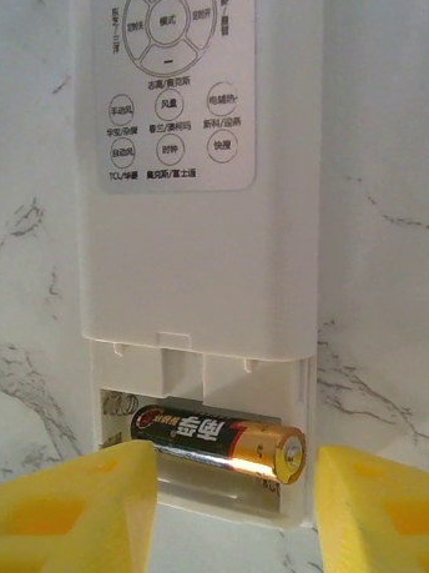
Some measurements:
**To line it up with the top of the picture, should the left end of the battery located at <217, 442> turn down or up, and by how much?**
Turn it 13° down.

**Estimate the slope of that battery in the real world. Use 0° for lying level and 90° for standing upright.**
7°.

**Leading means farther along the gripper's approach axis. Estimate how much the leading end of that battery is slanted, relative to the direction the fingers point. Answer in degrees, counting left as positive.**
62

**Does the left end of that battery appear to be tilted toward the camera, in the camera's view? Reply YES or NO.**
NO

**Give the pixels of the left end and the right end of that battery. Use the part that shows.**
<131, 421> and <304, 461>

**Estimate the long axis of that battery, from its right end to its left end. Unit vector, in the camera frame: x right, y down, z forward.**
(-0.85, -0.04, 0.53)

